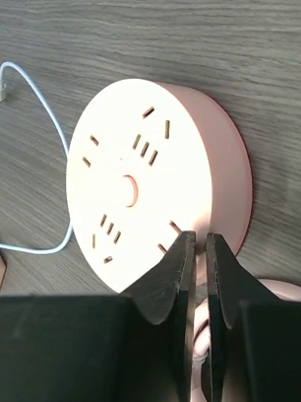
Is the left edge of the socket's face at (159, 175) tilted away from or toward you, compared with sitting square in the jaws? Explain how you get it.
Normal (right, down, forward): [-0.73, 0.09, -0.68]
Line between the fingertips: [0.99, 0.01, -0.15]
Result: away from me
